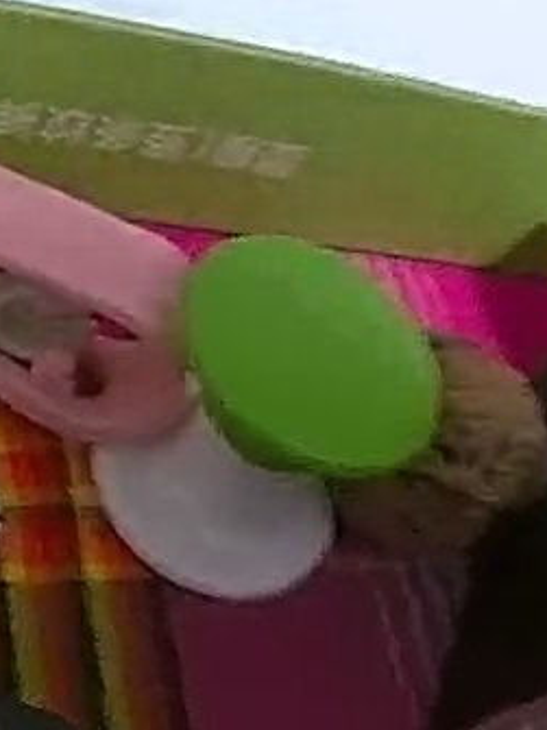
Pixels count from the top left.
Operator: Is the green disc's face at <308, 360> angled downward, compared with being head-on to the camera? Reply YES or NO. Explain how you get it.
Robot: Normal (right, down, forward): [0.44, -0.58, -0.68]
Result: NO
